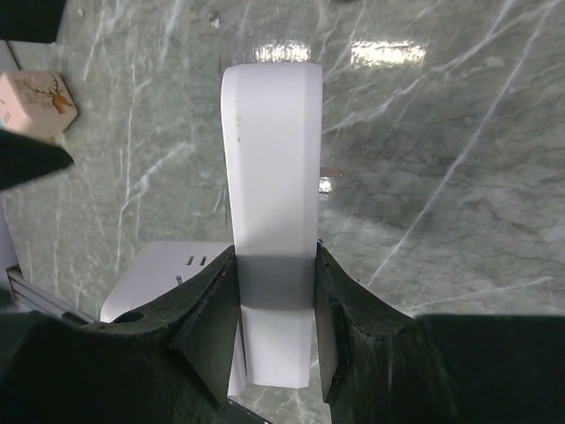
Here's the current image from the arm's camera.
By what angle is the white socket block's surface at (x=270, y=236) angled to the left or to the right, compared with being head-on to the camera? 9 deg to the left
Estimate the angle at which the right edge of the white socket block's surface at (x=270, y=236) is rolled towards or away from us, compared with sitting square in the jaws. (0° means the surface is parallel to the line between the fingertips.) 4 deg towards us
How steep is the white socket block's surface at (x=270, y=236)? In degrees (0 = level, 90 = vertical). 26 deg
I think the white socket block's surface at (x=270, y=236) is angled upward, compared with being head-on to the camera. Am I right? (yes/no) no
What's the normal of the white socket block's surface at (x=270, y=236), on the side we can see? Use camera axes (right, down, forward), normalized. (-0.10, 0.48, -0.87)
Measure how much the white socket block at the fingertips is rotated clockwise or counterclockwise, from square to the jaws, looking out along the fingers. 2 deg counterclockwise
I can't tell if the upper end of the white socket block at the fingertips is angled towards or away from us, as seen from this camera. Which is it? towards us
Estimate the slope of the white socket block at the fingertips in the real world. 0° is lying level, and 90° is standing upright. 8 deg
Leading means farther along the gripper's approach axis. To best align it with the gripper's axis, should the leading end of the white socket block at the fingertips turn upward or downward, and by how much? turn it 68 deg downward
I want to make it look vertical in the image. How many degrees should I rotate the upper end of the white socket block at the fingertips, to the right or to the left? turn it 3 deg to the right
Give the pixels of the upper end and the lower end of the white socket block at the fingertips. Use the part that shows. (x=265, y=63) and (x=284, y=388)
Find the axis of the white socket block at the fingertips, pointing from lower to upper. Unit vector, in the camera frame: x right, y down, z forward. (-0.04, -0.88, -0.48)
